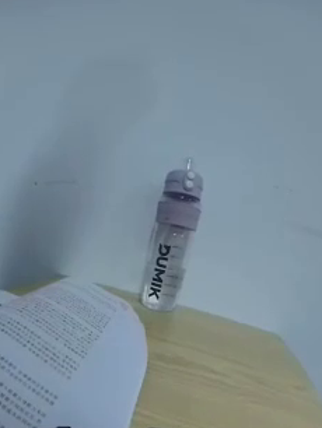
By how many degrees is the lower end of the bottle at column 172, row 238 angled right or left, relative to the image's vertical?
Left by 13 deg.
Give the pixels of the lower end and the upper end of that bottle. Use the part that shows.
column 154, row 310 and column 190, row 160
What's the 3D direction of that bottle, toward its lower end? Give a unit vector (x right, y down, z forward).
[-0.21, 0.97, -0.14]
